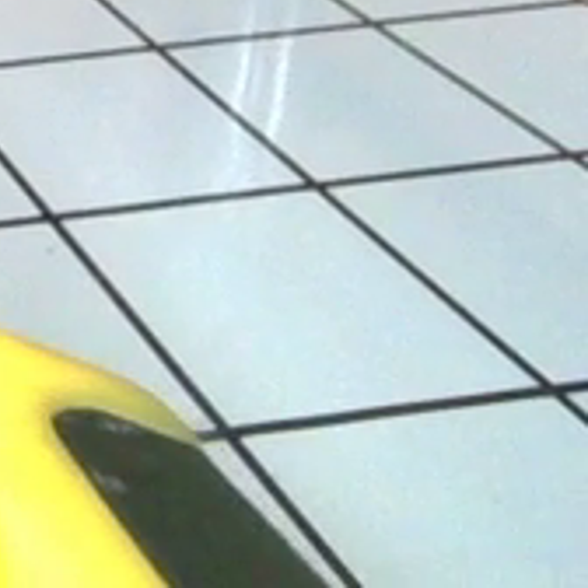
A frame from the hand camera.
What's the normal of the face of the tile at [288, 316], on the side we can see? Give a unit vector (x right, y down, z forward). [0.19, -0.80, -0.57]
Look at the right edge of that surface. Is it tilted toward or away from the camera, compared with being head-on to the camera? away
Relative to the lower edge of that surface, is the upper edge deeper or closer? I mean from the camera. deeper
